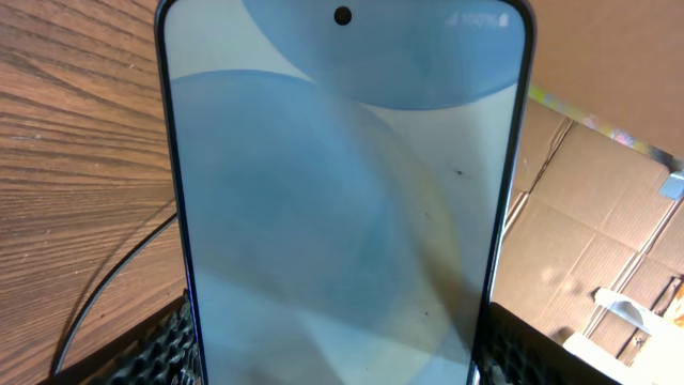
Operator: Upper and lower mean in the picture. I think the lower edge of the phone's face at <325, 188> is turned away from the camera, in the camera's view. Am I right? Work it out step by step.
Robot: Normal (right, down, forward): x=-0.03, y=0.24, z=-0.97
Result: yes
